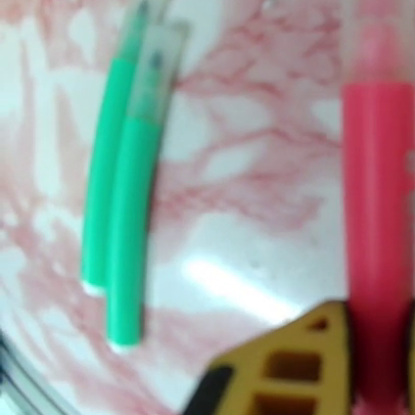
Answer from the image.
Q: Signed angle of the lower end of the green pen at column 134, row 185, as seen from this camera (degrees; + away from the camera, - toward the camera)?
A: 8
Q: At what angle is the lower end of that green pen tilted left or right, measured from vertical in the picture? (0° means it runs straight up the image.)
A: 8 deg left.
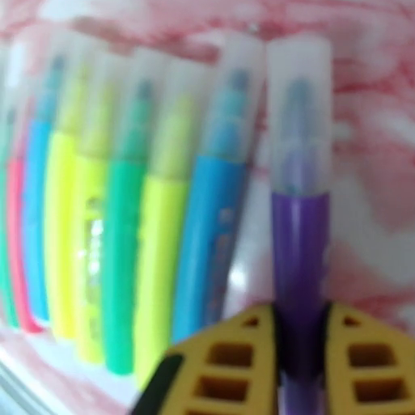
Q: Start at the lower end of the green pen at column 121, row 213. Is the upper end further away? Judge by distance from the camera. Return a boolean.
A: False
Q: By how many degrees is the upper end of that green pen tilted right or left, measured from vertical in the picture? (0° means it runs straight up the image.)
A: 6 deg right.
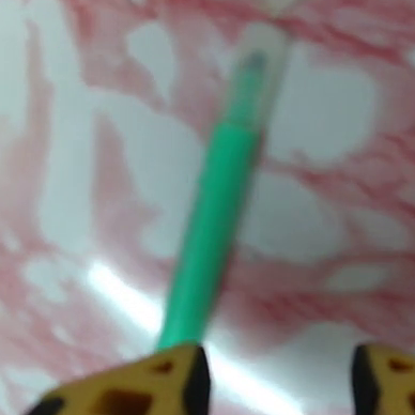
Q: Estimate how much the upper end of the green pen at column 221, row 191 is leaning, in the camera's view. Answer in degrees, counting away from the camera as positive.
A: 5
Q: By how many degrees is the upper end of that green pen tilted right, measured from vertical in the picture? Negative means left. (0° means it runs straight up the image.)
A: 17
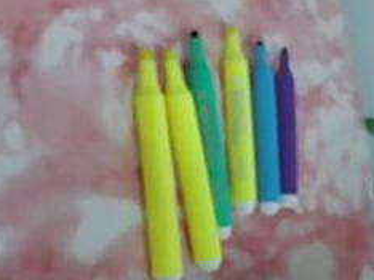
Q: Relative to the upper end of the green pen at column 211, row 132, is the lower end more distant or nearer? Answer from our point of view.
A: Nearer.
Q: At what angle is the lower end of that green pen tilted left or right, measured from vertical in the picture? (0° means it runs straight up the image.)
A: 10 deg right.
